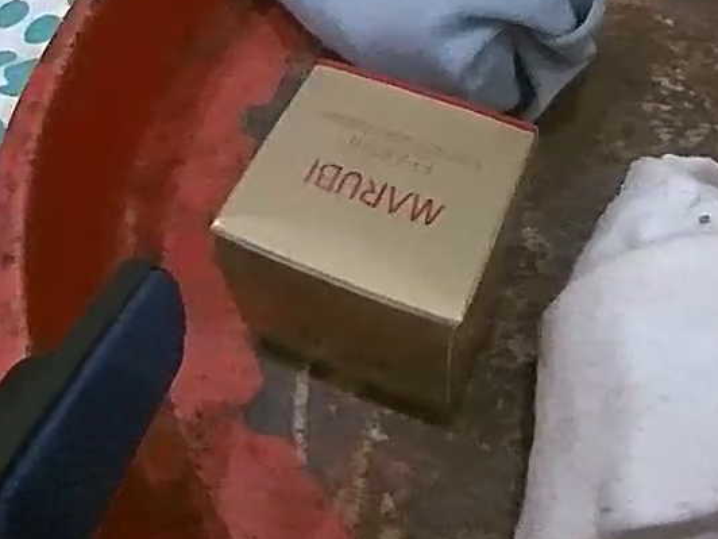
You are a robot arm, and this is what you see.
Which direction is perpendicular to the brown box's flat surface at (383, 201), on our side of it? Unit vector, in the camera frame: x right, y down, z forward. x=-0.08, y=-0.46, z=-0.89
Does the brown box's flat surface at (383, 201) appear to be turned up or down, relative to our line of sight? Up.
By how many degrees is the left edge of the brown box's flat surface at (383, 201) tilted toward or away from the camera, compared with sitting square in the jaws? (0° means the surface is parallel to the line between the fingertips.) Toward the camera by 3°.
